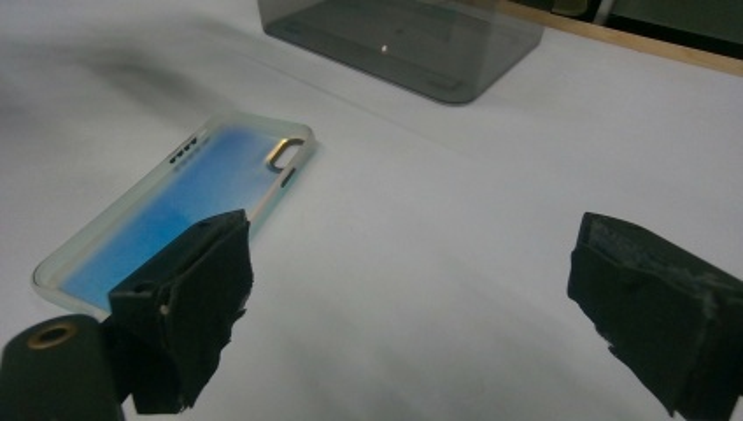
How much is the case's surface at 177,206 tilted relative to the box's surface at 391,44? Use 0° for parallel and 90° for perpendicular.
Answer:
89 deg.
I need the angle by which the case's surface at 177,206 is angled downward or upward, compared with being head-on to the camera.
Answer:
Up by 46 deg.
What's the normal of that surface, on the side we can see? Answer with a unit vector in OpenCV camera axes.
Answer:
(0.02, -0.67, -0.74)
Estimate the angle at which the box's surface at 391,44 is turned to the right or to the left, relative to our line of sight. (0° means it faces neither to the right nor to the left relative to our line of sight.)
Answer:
Left by 38 deg.
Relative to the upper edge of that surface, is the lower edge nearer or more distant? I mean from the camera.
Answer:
More distant.
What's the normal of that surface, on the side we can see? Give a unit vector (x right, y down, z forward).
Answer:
(-0.62, 0.56, -0.55)
